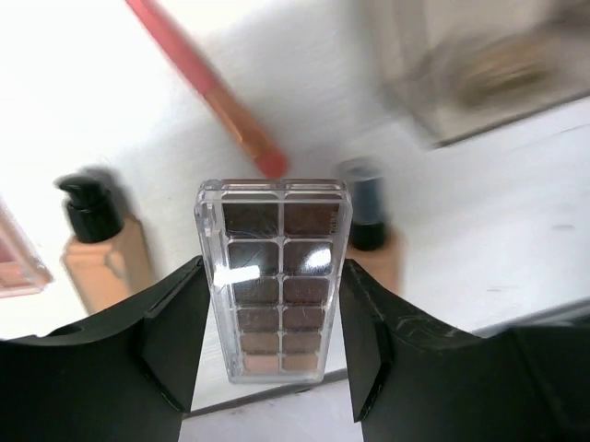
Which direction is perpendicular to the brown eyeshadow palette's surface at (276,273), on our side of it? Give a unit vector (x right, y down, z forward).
[0.02, 0.60, -0.80]
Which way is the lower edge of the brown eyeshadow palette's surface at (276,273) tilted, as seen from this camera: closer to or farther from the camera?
farther
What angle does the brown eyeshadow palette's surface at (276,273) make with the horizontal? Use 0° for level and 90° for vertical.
6°
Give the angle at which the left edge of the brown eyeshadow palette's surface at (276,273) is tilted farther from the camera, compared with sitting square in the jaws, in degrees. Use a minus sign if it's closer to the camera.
-1
